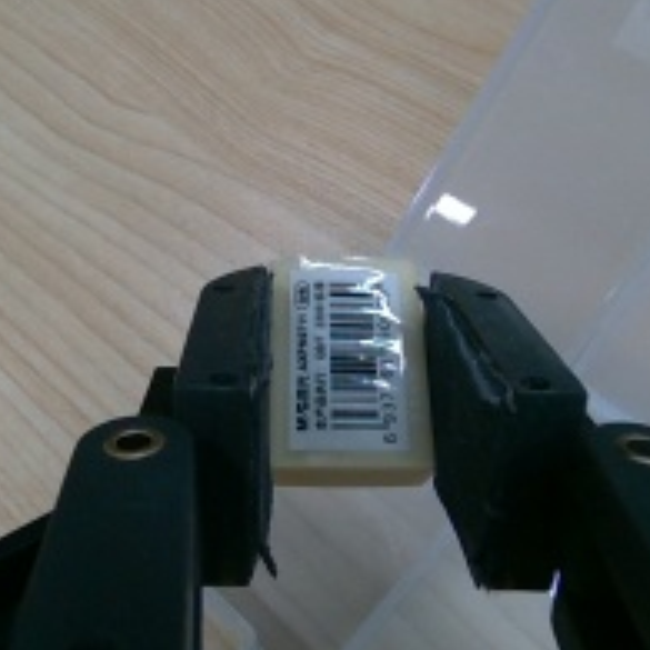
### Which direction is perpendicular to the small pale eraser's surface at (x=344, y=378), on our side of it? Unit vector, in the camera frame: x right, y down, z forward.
(0.10, -0.44, -0.89)

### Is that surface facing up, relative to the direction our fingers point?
yep

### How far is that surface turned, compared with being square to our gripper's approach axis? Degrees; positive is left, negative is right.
-4

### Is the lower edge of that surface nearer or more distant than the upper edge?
nearer

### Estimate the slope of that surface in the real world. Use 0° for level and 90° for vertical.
7°

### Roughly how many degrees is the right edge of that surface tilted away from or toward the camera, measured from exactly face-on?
8° away

